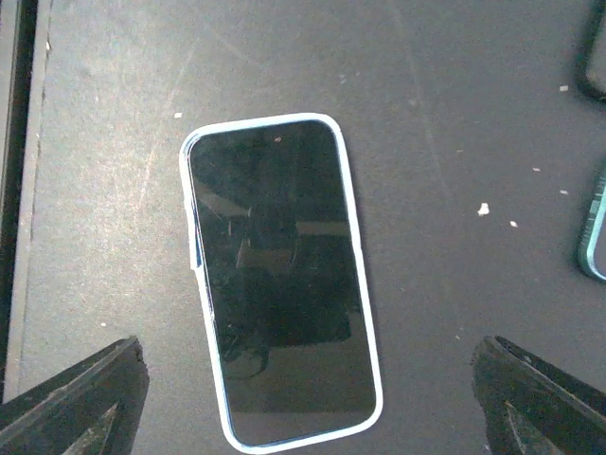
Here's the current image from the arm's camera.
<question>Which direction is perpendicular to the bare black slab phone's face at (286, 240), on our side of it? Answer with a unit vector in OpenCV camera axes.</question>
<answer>x=0.12, y=-0.02, z=-0.99</answer>
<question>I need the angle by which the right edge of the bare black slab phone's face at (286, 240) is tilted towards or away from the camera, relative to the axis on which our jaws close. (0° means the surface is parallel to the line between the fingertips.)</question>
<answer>8° away from the camera</answer>
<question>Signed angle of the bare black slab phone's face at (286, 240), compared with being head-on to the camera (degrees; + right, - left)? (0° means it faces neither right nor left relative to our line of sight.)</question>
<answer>4</answer>
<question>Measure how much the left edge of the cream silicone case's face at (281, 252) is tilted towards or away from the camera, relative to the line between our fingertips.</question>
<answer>8° towards the camera</answer>
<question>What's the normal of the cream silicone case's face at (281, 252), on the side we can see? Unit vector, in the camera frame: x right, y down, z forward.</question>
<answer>x=0.12, y=-0.01, z=-0.99</answer>
